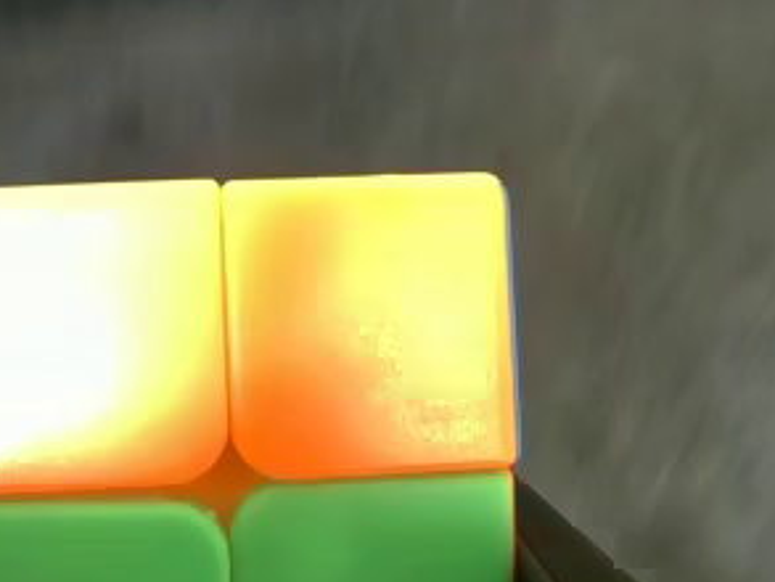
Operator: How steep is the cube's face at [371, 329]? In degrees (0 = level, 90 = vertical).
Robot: 9 degrees.
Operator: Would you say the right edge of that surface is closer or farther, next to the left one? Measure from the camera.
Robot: Farther.
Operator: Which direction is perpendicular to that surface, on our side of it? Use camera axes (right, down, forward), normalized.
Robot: (0.23, -0.01, -0.97)
